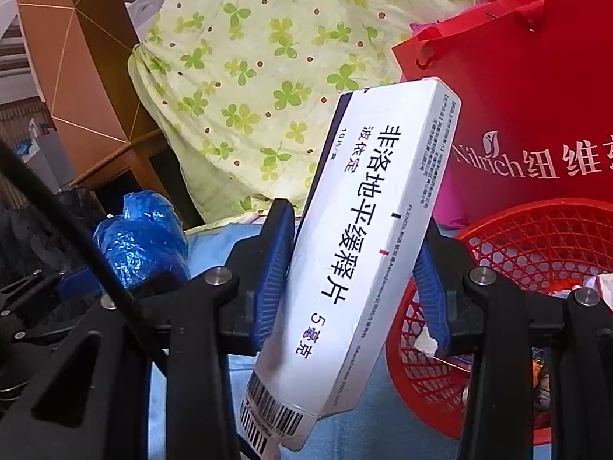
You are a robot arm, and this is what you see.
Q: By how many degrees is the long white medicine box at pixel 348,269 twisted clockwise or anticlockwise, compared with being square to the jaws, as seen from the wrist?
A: 22° clockwise
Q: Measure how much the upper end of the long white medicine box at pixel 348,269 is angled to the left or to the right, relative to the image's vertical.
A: 20° right
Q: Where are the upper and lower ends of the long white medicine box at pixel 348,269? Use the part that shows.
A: 414,71 and 271,455
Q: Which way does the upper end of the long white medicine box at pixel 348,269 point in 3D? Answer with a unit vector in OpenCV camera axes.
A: [0.34, -0.94, -0.06]
